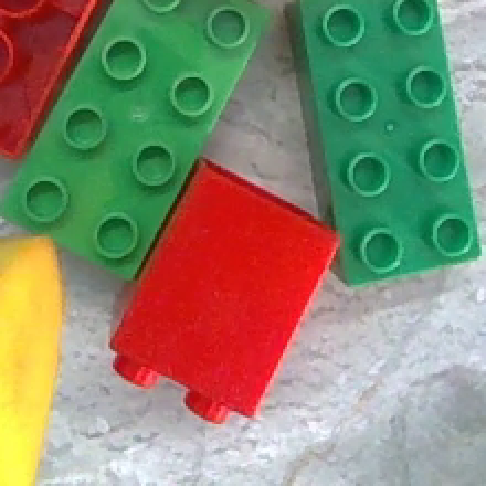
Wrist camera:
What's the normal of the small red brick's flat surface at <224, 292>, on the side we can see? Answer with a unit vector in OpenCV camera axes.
[0.10, 0.18, -0.98]
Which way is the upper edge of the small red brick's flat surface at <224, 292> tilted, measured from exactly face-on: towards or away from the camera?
Towards the camera.
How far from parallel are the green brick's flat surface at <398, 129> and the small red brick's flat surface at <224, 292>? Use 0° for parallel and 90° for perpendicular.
2°.
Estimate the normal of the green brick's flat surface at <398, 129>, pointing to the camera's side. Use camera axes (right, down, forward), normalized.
[0.06, 0.18, -0.98]
